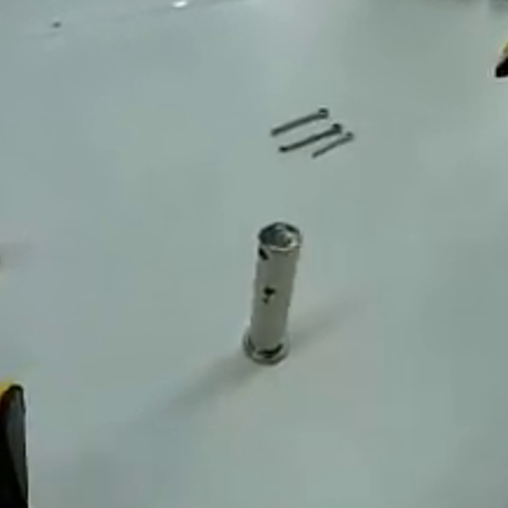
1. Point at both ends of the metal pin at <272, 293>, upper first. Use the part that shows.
<281, 223> and <262, 363>
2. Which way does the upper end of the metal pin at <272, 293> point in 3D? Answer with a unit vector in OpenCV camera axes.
(0.07, -0.71, -0.70)
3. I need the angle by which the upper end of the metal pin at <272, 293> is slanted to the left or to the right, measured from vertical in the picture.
8 degrees right
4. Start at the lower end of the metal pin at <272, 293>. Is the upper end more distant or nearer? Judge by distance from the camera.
nearer
